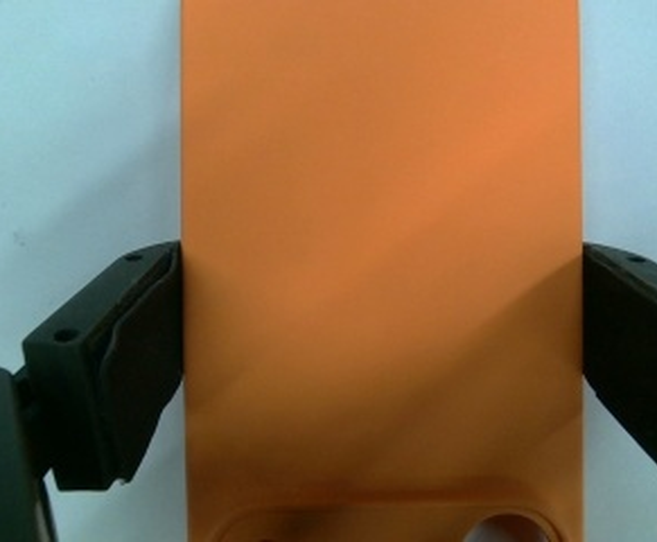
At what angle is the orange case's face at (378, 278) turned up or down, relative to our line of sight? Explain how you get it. Normal (right, down, forward): [0.00, 0.02, -1.00]
Result: Down by 2°.
